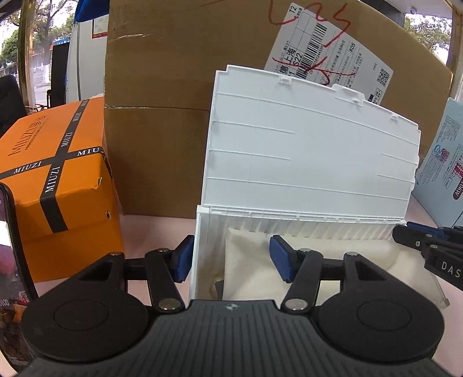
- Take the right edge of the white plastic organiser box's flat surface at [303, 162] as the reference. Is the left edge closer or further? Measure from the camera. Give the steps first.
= Normal (right, down, forward): x=0.08, y=0.27, z=-0.96
Result: Closer.
